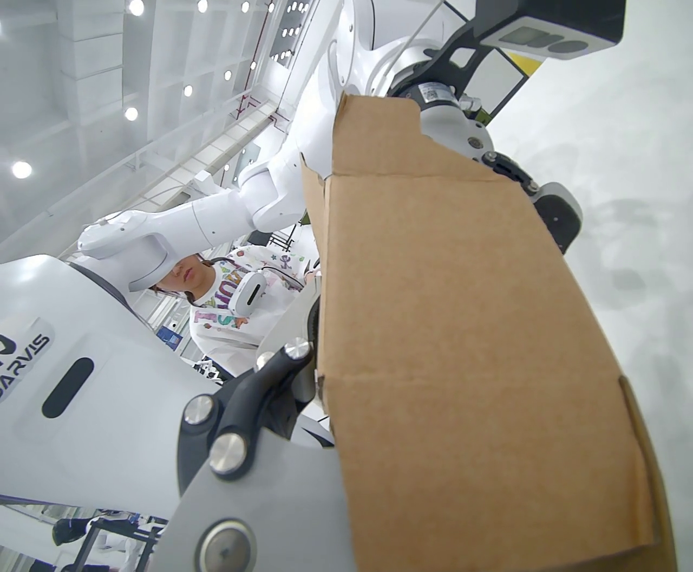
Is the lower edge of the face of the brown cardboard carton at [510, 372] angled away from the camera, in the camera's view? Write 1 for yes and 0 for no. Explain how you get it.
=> Normal (right, down, forward): x=-0.02, y=-0.51, z=-0.86
Result: 0
